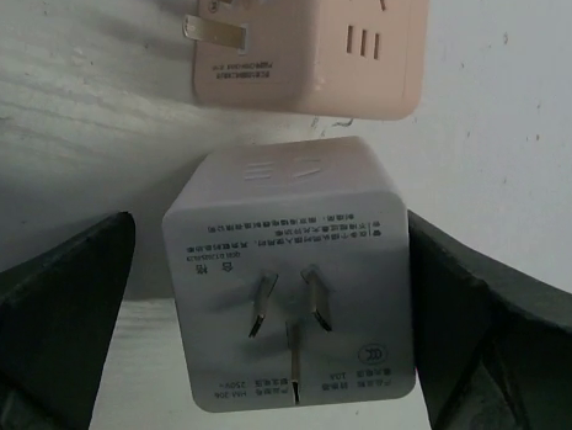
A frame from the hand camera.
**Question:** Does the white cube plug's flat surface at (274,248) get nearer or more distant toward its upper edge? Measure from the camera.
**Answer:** Nearer.

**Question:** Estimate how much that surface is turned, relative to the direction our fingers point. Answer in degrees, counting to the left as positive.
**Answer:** -1

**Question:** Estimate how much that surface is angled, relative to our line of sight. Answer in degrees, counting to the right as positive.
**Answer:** 0

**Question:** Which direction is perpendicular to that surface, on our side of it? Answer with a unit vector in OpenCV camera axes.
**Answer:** x=0.03, y=0.32, z=-0.95

